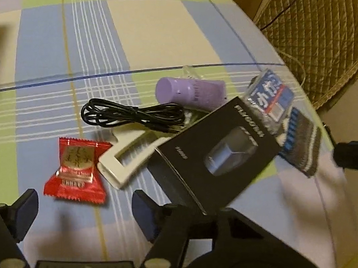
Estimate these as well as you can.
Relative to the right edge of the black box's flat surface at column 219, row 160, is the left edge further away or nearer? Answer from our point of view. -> Nearer.
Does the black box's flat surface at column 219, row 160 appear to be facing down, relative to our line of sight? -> No.
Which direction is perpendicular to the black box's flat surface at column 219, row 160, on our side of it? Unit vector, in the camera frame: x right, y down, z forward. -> (0.30, -0.52, -0.80)
